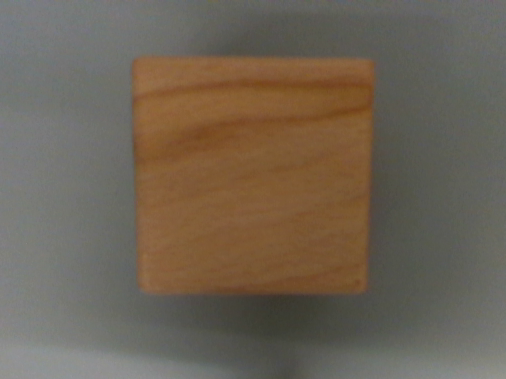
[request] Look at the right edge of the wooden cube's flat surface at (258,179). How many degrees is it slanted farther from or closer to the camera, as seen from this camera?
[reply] 0 degrees
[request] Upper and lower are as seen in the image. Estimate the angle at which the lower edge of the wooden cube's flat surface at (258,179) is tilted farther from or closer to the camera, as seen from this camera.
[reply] closer by 1 degree
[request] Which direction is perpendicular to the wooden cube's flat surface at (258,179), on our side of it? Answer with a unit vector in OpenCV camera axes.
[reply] (0.00, 0.00, -1.00)
